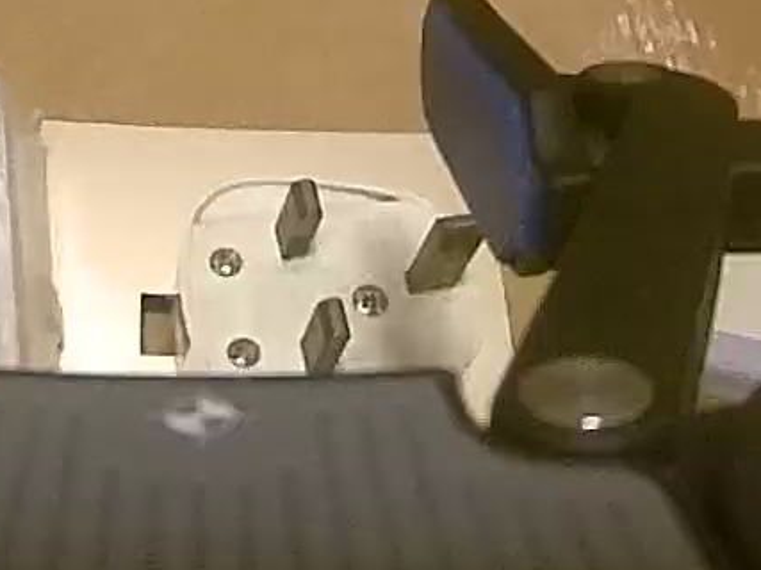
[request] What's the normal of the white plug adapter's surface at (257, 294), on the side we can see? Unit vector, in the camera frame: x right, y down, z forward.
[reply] x=0.08, y=-0.34, z=-0.94
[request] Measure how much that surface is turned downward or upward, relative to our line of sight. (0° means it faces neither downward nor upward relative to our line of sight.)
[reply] 20 deg up.
